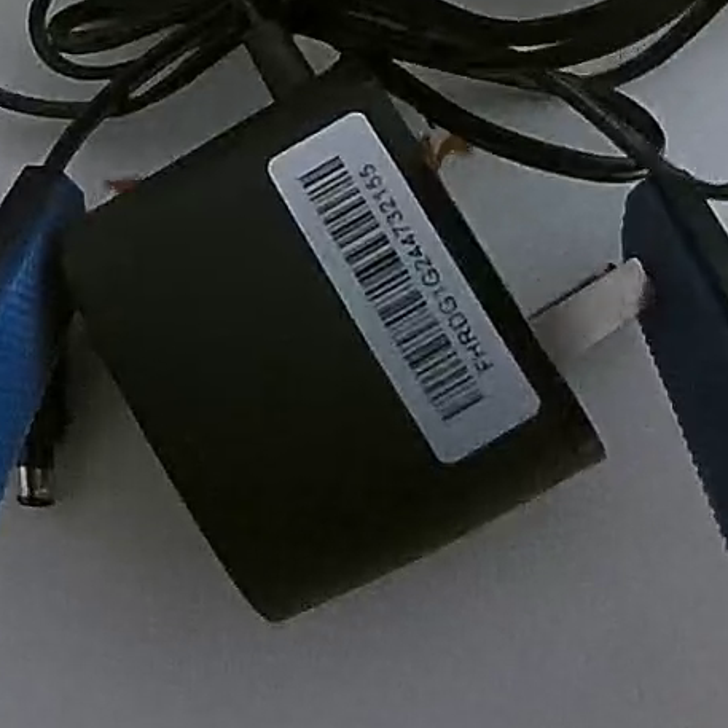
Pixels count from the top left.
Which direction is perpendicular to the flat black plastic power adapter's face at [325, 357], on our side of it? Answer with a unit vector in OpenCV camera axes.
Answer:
(-0.07, 0.07, -1.00)
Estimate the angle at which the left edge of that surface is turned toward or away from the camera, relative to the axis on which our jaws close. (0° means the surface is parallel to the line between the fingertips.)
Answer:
Away from the camera by 5 deg
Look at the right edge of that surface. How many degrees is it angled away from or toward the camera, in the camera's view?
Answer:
Toward the camera by 6 deg
